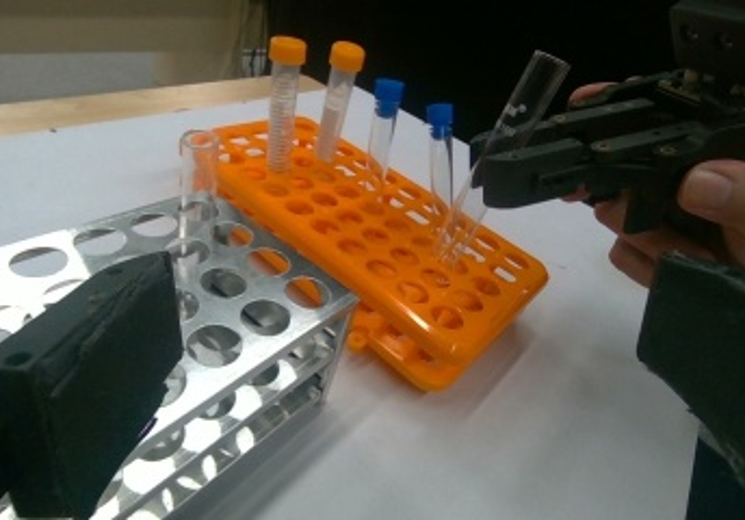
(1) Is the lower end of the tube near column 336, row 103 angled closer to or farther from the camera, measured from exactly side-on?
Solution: farther
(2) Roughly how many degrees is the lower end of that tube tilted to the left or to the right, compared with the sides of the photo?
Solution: left by 13 degrees
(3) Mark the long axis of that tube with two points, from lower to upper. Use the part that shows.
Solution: column 323, row 161 and column 350, row 42
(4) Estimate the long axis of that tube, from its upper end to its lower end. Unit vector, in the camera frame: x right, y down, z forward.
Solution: x=-0.26, y=0.68, z=0.69
